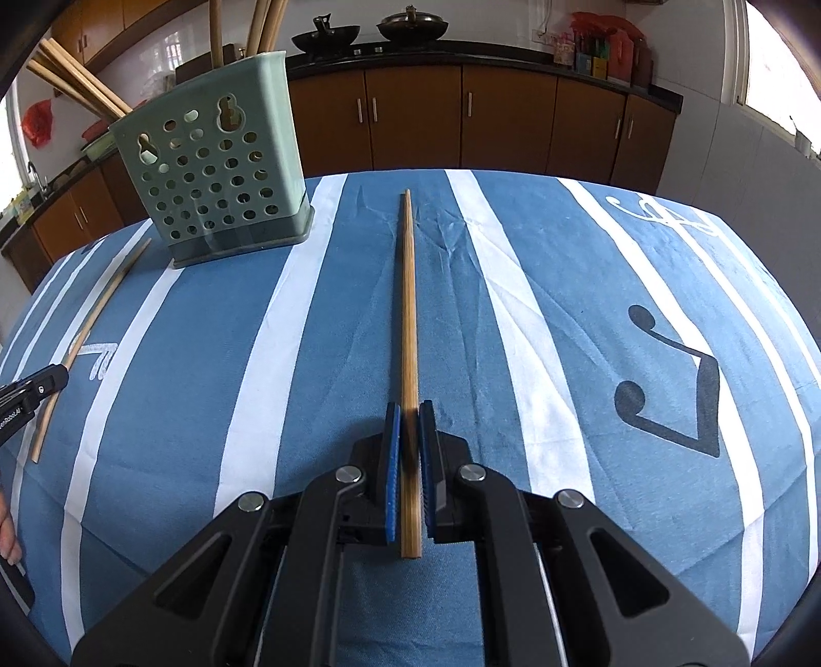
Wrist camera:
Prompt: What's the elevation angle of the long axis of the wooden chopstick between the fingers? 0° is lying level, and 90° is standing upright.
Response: 0°

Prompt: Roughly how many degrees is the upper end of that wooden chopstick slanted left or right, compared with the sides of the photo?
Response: 0°

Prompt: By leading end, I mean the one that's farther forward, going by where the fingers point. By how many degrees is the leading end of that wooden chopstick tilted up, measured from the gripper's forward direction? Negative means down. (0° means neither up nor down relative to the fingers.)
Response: 35

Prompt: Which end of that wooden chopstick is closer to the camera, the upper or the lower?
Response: lower

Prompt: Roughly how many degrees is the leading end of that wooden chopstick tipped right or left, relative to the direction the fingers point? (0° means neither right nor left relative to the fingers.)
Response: 1° left

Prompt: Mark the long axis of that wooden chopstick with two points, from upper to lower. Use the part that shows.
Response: (x=407, y=190) and (x=411, y=558)

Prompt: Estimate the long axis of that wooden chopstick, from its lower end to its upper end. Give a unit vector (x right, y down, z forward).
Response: x=-0.01, y=-0.76, z=0.65

